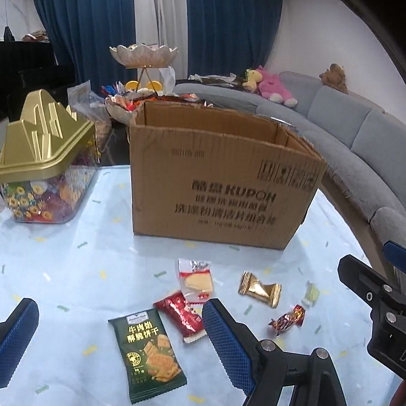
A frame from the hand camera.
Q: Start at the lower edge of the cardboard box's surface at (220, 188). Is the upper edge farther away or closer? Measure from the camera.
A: closer
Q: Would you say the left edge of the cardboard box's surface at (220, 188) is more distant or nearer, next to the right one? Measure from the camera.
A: nearer
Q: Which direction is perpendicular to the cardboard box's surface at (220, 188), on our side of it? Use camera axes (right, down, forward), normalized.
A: x=0.08, y=0.61, z=-0.79
